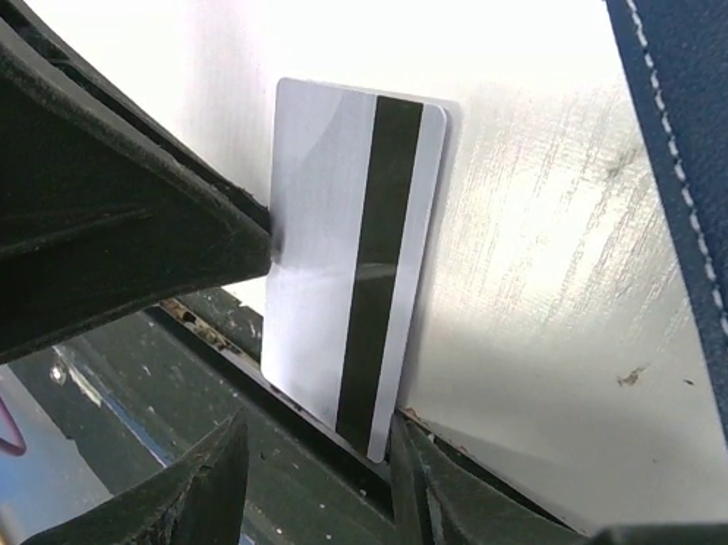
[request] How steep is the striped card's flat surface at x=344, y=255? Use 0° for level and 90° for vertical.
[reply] 1°
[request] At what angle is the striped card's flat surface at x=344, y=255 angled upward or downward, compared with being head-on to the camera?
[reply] 11° downward
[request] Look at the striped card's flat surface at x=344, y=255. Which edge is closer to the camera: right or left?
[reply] The right edge
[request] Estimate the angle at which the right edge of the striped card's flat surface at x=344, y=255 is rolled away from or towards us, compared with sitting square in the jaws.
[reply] 45° towards us
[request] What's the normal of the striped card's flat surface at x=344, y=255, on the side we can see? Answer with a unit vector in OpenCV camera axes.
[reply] (-0.68, 0.16, -0.72)
